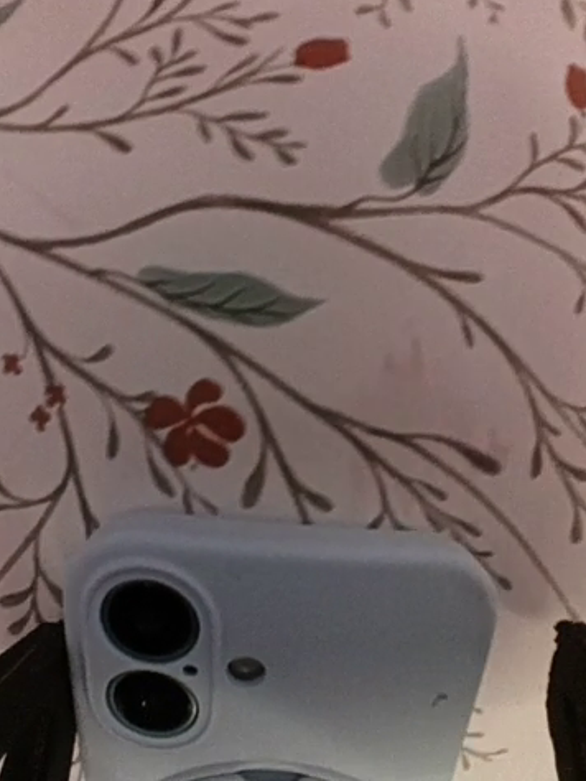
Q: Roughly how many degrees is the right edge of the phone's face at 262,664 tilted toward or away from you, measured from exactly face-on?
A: Away by 1°
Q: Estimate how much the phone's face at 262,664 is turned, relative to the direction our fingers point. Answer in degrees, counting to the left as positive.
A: -6
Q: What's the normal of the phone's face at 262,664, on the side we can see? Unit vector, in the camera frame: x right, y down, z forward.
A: x=0.06, y=0.06, z=-1.00
